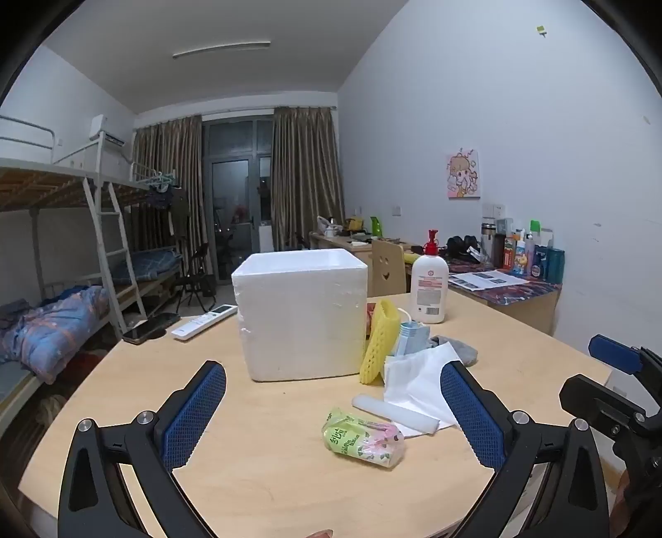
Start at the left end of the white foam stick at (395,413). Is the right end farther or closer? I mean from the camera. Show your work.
Ends: right (438,427); left (353,397)
Axis, left to right (right, down, forward): [0.80, 0.10, -0.59]
Result: closer

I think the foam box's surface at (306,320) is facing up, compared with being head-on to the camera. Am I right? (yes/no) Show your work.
Normal (right, down, forward): [0.14, 0.21, -0.97]
Result: no

